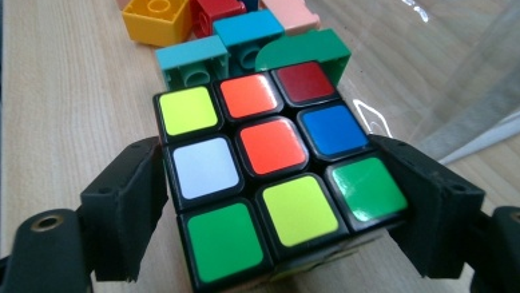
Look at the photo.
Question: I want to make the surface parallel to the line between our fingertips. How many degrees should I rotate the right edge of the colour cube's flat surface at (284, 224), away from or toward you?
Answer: turn it 3 degrees toward me

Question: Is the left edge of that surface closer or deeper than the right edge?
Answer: closer

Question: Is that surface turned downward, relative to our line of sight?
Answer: no

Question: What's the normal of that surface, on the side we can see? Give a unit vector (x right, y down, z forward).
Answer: x=0.12, y=-0.48, z=-0.87

